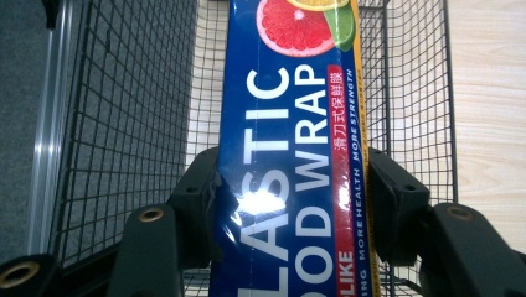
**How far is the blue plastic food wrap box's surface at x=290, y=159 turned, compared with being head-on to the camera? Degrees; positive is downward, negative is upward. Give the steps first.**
Normal (right, down, forward): x=-0.09, y=-0.26, z=-0.96
Result: -13

